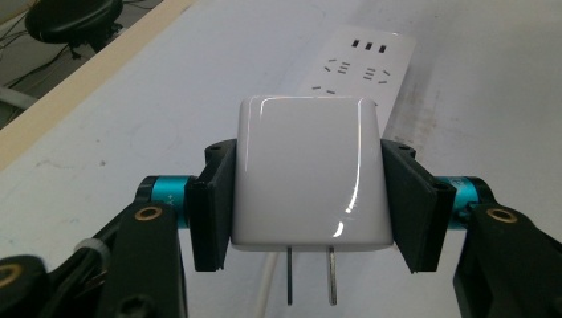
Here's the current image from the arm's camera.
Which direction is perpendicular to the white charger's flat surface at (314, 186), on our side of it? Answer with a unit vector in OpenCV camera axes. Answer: x=-0.04, y=-0.32, z=-0.95
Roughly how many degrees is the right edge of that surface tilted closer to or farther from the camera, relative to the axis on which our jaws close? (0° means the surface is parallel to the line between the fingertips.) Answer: 2 deg closer to the camera.
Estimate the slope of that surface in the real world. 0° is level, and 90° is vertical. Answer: 15 deg.
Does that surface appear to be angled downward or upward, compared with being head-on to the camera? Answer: Upward.
